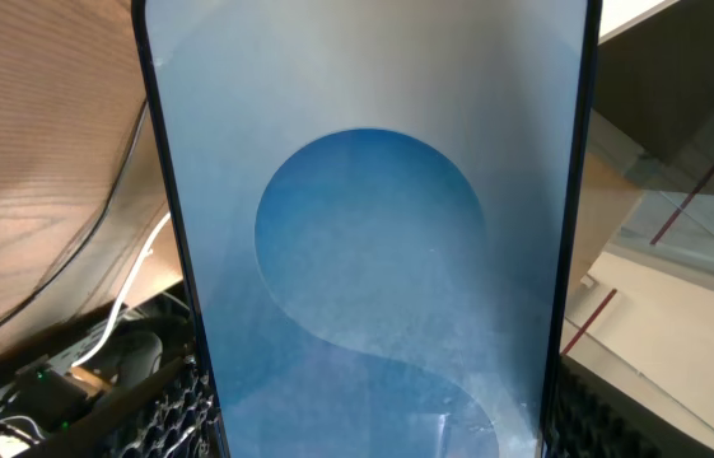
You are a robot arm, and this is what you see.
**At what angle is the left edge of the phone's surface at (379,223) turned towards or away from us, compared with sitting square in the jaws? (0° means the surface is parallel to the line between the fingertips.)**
2 deg away from us

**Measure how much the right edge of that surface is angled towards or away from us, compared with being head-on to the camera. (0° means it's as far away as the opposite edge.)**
2 deg towards us

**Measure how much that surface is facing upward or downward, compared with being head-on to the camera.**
15 deg downward

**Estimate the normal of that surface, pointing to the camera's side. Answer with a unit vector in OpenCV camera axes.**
(-0.08, 0.28, -0.96)

